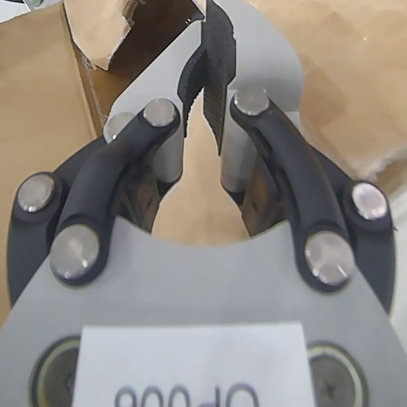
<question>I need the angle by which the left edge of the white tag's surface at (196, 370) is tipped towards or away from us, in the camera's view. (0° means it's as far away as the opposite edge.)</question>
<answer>1 degree away</answer>
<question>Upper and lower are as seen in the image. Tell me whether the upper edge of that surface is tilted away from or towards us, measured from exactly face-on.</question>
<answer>away</answer>
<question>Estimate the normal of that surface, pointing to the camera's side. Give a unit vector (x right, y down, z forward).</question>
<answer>[0.00, -0.49, -0.87]</answer>
